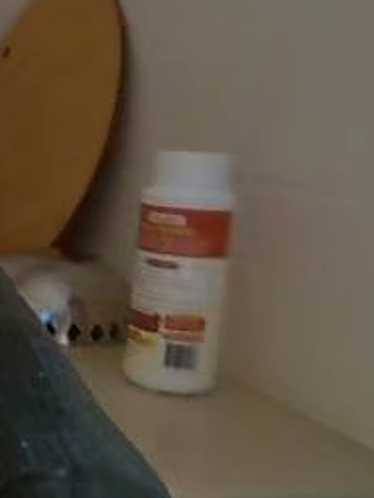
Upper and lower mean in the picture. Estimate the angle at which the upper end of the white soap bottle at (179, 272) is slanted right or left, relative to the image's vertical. 6 degrees right.
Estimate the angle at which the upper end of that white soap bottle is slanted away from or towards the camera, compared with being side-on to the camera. 4 degrees towards the camera.
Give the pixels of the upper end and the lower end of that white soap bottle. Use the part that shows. (191, 152) and (167, 391)
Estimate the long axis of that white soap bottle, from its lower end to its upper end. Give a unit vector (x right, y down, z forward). [0.10, -0.99, -0.03]
